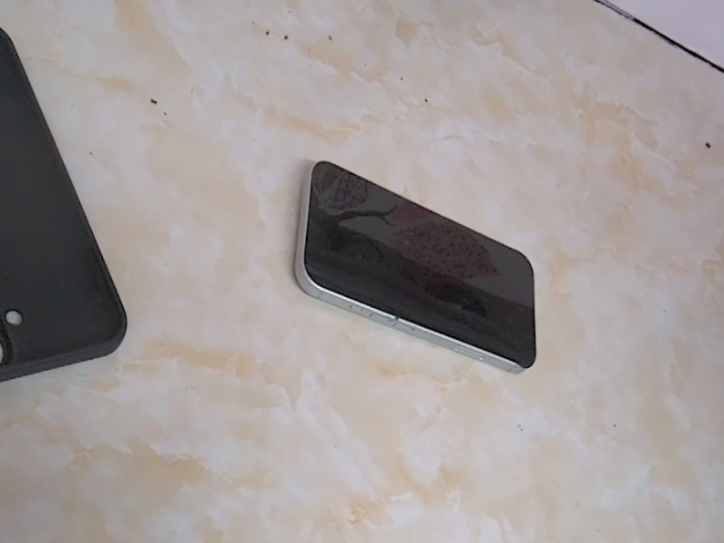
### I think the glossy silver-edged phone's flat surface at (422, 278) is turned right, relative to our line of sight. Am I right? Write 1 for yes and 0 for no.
1

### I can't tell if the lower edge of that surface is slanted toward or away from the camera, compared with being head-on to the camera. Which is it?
toward the camera

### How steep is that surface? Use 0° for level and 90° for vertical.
2 deg

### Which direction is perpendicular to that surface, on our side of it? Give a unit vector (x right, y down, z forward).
x=0.52, y=-0.50, z=-0.69

